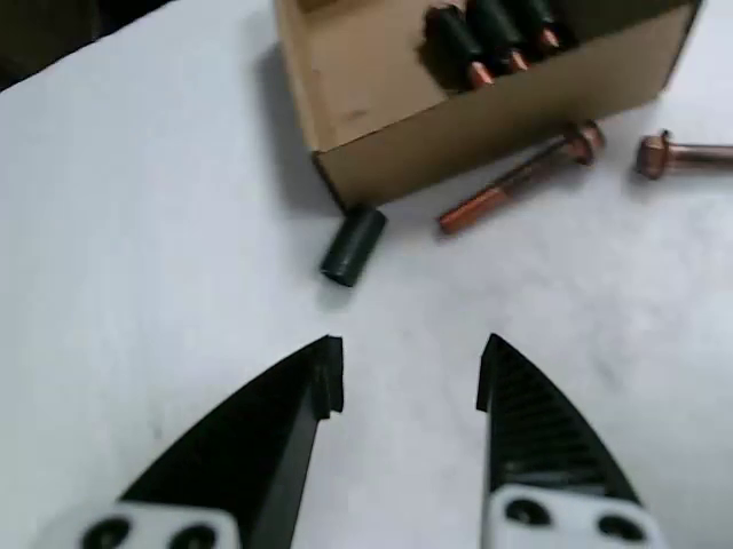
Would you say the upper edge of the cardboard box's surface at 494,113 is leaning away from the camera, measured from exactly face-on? no
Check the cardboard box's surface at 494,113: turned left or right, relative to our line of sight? right
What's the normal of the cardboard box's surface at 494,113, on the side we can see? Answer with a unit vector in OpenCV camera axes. [0.22, 0.86, -0.46]
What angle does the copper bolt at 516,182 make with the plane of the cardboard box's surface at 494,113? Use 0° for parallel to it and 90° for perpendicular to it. 12 degrees
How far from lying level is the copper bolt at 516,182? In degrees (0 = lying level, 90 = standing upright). 6 degrees
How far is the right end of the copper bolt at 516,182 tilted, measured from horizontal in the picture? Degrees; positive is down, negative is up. -33
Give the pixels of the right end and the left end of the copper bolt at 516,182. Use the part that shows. 599,128 and 441,230
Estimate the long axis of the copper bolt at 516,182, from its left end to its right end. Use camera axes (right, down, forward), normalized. [0.83, -0.54, -0.13]
